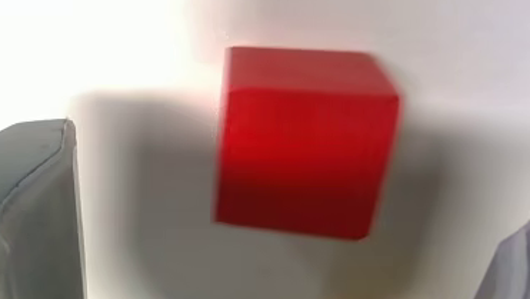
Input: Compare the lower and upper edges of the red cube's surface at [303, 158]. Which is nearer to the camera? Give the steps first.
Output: Normal (right, down, forward): [0.07, 0.40, -0.92]
Result: the upper edge
